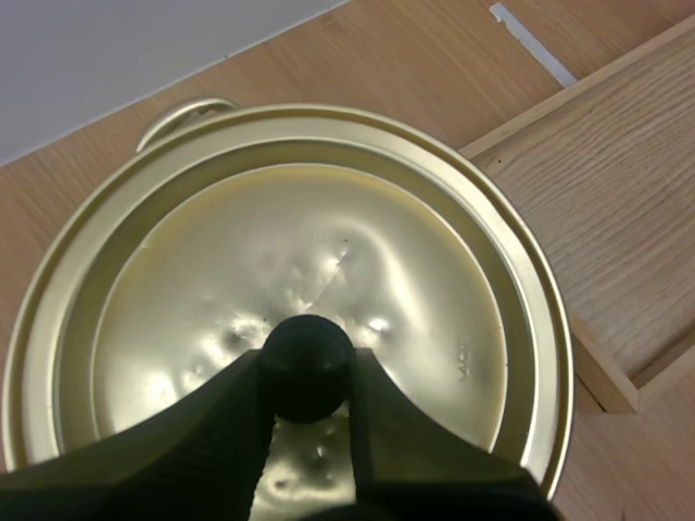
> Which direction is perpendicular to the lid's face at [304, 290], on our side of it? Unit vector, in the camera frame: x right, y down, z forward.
x=0.05, y=-0.15, z=-0.99
